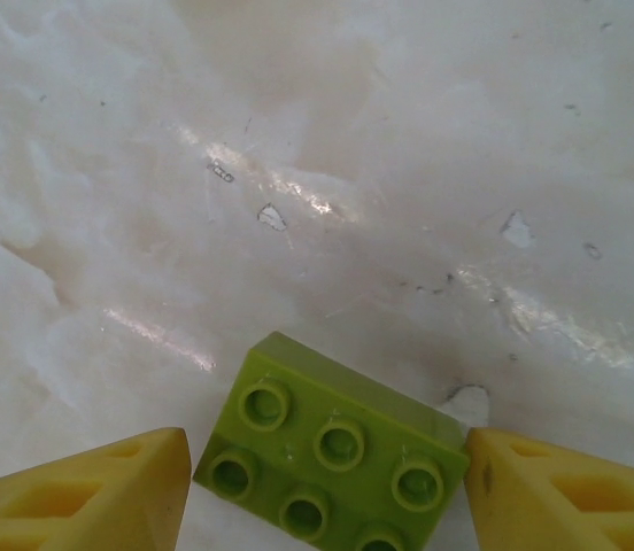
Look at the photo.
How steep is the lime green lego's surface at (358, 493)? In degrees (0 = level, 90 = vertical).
2°.
